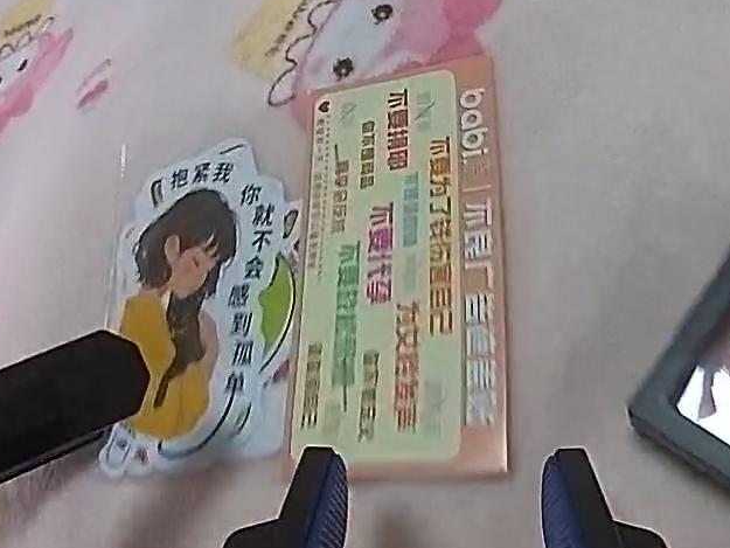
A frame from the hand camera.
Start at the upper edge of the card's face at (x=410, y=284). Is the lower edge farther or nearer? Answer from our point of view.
Nearer.
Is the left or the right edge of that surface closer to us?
The right edge.
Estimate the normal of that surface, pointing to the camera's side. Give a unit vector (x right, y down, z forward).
(-0.36, -0.38, -0.85)
